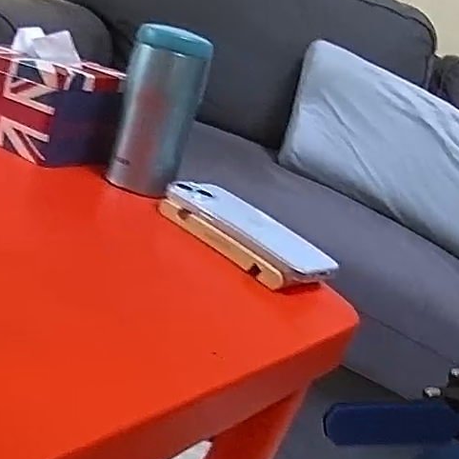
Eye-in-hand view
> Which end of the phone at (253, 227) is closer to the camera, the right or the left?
the right end
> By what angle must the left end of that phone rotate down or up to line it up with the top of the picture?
turn it 31° down
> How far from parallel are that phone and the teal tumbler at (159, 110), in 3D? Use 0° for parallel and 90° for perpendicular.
89°
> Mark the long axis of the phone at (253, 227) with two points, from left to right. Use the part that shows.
(171, 182) and (331, 278)
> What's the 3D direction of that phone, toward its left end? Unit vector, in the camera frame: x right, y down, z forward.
(-0.79, -0.46, 0.39)
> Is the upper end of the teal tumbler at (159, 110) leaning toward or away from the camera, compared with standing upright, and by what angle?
1° away from the camera
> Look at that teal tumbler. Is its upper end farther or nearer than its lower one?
nearer
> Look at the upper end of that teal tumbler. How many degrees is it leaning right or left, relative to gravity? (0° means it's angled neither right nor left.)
0°
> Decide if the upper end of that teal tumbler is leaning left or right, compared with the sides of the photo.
right
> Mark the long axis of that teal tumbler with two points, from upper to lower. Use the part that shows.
(180, 28) and (136, 193)
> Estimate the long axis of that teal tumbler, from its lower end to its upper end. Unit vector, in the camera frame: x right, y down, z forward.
(0.35, -0.89, -0.29)
